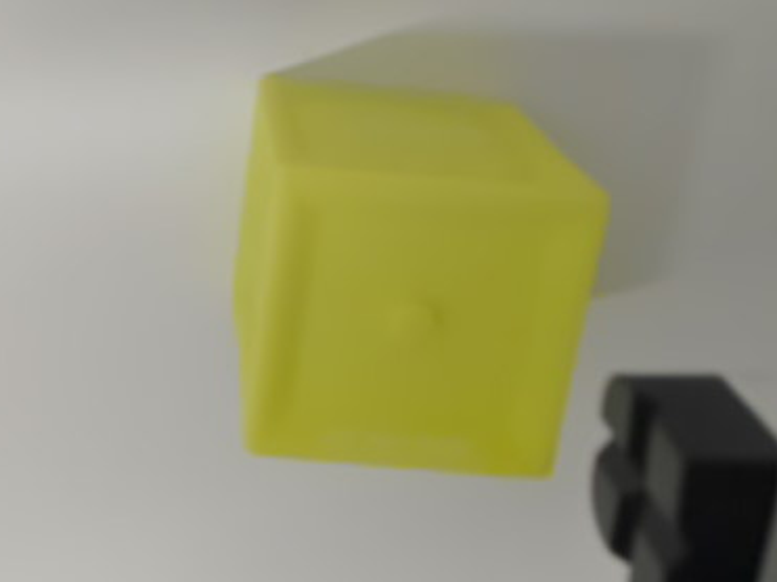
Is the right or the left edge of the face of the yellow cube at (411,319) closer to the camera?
The left edge.
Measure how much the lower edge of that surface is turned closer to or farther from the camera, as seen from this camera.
29° farther from the camera.
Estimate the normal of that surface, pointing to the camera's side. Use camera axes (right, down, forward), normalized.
[0.16, 0.46, -0.87]
